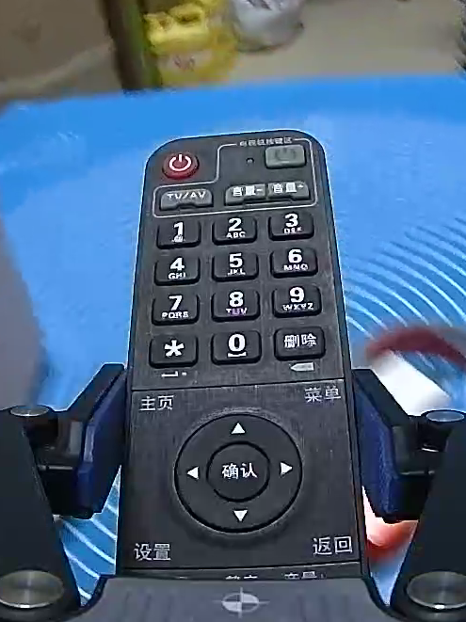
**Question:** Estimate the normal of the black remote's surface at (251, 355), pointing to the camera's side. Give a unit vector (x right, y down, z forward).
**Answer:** [-0.12, -0.52, -0.85]

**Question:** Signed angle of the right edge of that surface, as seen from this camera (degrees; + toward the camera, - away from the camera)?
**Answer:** 7

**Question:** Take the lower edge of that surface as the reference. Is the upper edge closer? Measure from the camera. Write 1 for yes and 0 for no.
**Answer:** 0

